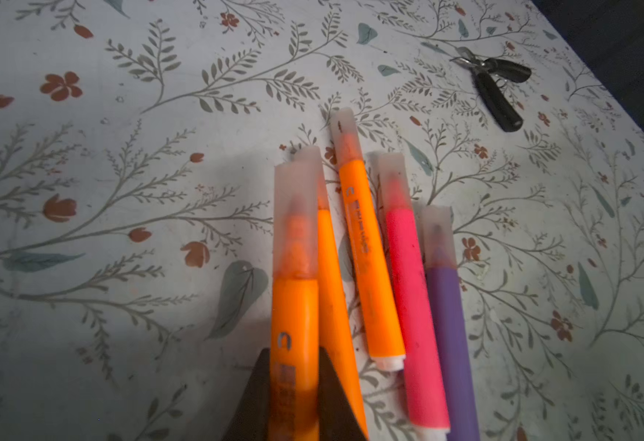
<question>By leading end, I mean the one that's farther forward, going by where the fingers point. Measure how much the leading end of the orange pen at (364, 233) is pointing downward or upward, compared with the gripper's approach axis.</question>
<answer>Up by 43 degrees</answer>
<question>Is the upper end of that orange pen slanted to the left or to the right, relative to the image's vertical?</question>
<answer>Left</answer>
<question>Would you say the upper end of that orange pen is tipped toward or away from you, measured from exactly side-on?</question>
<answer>Away</answer>
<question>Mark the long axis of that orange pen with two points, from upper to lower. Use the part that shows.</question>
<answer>(340, 109) and (390, 371)</answer>
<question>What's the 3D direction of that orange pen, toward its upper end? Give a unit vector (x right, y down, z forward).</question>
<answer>(-0.13, -0.93, 0.34)</answer>
